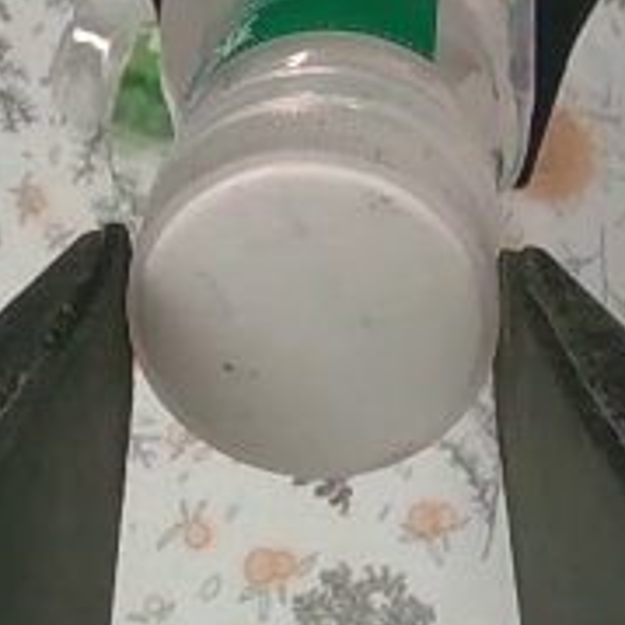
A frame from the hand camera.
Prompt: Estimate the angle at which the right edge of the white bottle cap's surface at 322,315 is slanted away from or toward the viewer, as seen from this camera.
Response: Toward by 4°.

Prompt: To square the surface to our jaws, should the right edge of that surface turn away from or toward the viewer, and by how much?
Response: Turn it away from the viewer by 3°.

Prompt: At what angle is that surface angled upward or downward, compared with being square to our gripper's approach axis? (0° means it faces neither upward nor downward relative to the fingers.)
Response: Up by 27°.

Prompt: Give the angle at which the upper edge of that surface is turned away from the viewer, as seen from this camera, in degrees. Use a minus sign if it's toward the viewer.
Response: -32

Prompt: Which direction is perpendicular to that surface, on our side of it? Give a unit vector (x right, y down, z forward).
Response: x=-0.07, y=0.52, z=-0.85

